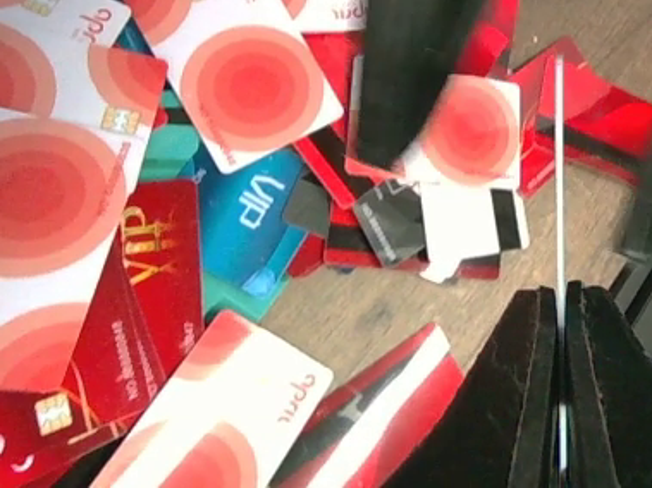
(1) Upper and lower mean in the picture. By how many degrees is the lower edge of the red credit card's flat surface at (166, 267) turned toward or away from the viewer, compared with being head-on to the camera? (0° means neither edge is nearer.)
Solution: away from the viewer by 2 degrees
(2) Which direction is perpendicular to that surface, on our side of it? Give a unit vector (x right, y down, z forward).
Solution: x=0.30, y=0.02, z=-0.95
